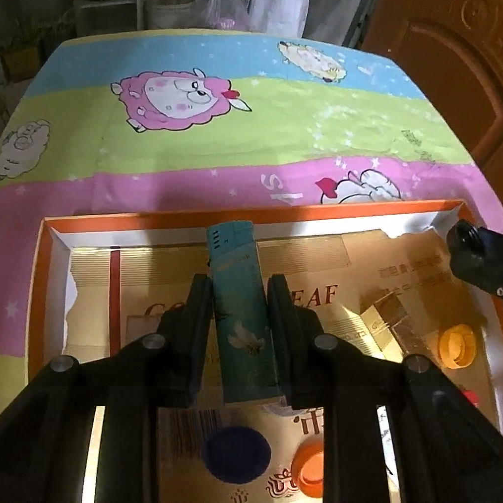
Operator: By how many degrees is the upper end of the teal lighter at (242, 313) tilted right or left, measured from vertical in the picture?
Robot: 7° left
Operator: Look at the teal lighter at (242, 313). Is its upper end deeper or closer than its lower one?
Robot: deeper
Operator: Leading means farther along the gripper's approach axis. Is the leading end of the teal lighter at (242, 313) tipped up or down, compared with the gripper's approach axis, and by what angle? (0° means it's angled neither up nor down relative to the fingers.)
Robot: 39° up
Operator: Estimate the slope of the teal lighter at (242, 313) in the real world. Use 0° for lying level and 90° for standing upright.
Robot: 1°
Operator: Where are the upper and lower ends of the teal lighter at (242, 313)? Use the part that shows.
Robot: (231, 221) and (253, 403)
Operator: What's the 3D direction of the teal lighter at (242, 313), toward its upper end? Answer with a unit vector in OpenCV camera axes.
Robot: (-0.12, -0.89, 0.44)
